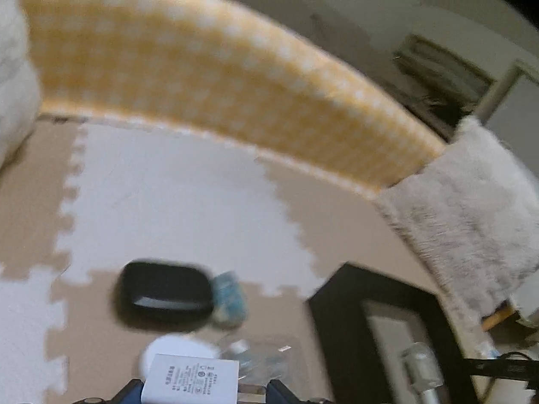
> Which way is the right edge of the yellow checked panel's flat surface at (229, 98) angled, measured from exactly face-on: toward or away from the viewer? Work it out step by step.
Normal (right, down, forward): [0.16, 0.81, -0.57]
Result: away
